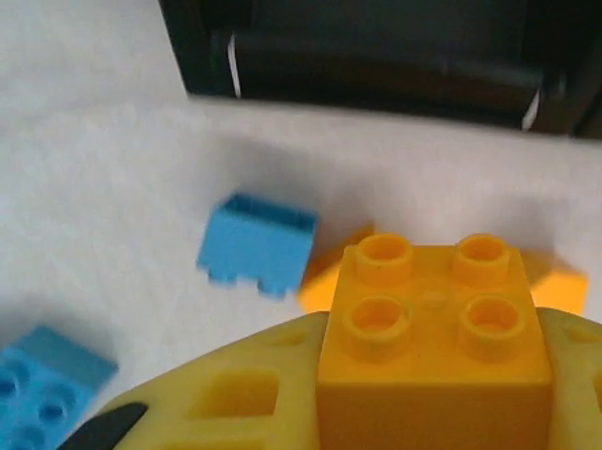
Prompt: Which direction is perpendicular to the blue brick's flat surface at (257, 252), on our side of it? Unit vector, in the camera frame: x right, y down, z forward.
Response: [-0.10, 0.24, -0.97]

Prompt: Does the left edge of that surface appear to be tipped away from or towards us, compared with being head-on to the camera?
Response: Away

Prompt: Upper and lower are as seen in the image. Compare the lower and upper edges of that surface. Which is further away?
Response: Lower

